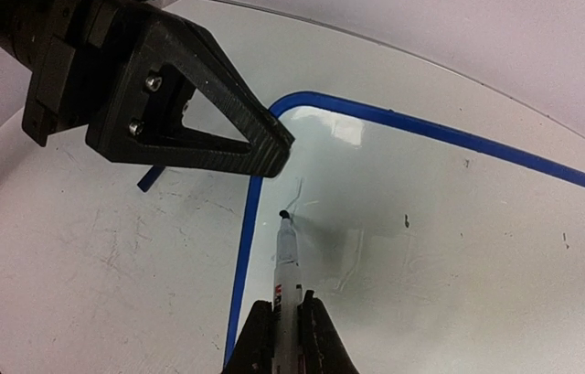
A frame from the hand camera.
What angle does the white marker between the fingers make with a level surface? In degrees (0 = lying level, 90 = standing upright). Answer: 30 degrees.
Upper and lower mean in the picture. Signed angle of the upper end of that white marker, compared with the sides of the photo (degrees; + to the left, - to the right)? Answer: 0
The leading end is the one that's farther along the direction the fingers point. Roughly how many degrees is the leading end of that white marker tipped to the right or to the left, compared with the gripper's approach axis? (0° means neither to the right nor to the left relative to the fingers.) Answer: 0 degrees.
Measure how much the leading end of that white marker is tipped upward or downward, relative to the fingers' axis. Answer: 7 degrees downward.
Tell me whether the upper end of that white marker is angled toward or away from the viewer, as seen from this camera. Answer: Away from the viewer.
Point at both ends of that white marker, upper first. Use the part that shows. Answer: 287,210 and 287,373
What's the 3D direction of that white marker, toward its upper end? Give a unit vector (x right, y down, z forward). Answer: (-0.01, -0.43, 0.90)
